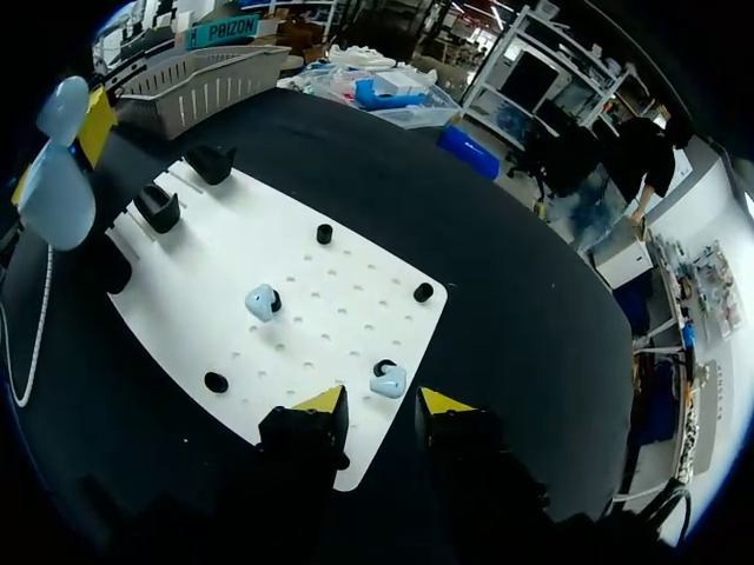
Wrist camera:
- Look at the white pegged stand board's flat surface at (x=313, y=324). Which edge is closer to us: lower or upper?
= The lower edge
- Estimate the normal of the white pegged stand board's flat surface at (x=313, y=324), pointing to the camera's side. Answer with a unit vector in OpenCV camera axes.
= (0.25, -0.43, -0.87)
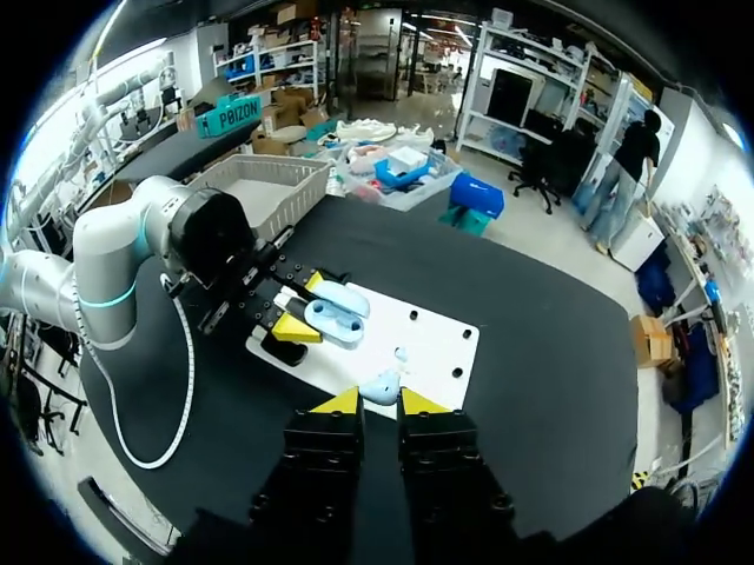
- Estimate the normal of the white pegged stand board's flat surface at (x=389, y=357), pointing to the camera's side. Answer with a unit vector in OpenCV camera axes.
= (0.04, -0.60, -0.80)
